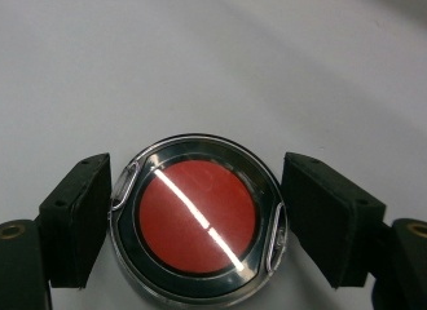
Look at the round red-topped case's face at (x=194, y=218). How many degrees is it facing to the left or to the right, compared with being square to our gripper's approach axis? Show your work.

Normal (right, down, forward): (0.08, -0.43, -0.90)
Fingers: (-0.14, -0.31, 0.94)
Result: Left by 4°.

